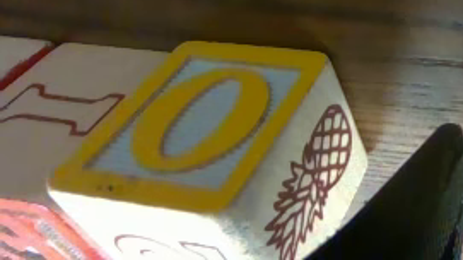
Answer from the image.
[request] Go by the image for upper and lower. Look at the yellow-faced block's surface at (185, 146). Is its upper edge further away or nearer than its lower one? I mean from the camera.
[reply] Further away
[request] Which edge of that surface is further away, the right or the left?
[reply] Left
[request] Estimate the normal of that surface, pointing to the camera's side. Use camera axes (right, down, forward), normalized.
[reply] [-0.35, -0.61, -0.70]
